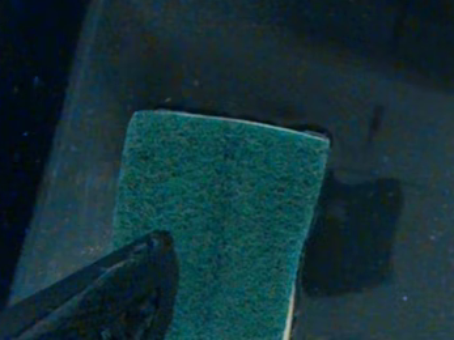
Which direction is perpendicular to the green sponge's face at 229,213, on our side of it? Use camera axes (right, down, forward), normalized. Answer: x=-0.10, y=0.09, z=-0.99
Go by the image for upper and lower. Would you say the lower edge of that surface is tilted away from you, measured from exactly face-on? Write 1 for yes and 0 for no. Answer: 1
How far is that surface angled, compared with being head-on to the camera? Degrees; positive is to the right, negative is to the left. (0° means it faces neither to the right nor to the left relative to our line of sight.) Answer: -5
